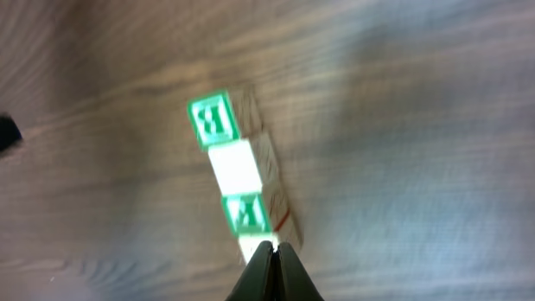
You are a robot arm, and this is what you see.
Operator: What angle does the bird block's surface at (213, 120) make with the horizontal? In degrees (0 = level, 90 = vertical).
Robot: 0°
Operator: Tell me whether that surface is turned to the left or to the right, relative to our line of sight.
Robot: Left
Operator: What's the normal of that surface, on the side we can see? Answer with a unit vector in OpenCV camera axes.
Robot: [-0.39, 0.31, -0.87]
